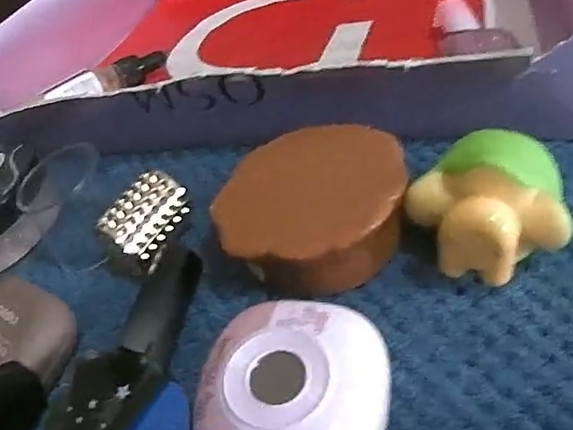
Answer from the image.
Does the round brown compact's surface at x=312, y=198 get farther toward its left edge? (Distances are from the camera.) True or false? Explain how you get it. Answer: Normal (right, down, forward): [-0.31, -0.70, -0.65]
Result: true
